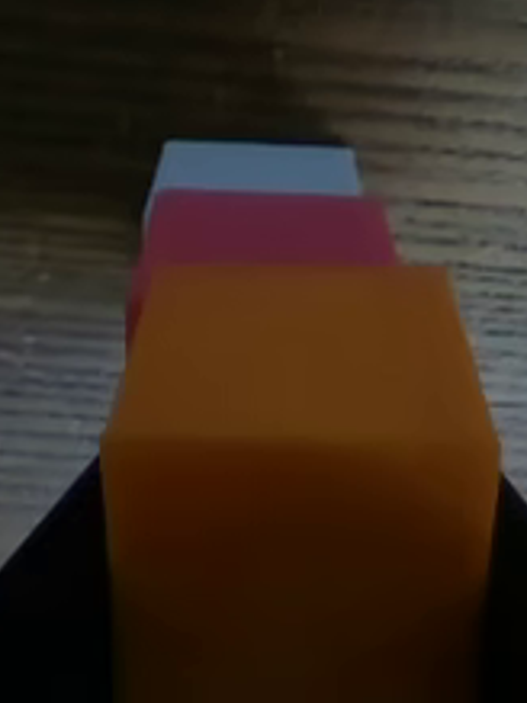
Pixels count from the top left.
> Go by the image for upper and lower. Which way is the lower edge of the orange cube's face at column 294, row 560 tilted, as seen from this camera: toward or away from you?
away from me
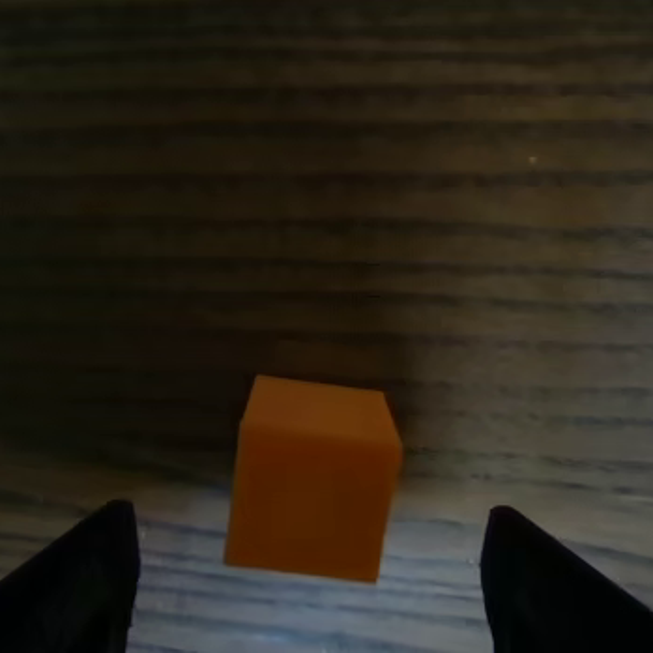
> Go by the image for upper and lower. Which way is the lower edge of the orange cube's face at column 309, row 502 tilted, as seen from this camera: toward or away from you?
away from me
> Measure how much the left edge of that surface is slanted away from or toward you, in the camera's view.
1° toward me
